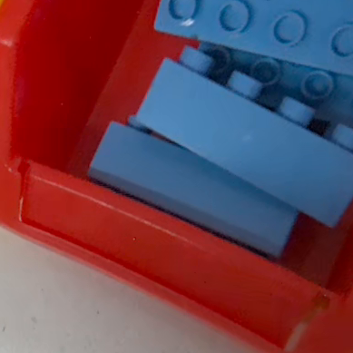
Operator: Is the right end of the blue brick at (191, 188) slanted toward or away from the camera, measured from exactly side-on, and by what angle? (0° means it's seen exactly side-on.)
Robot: Toward the camera by 9°.
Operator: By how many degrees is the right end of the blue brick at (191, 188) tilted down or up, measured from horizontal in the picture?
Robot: Down by 26°.
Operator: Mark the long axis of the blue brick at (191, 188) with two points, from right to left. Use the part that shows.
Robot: (289, 236) and (99, 143)
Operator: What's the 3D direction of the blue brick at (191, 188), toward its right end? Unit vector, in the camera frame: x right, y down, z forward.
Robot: x=0.89, y=0.42, z=-0.18
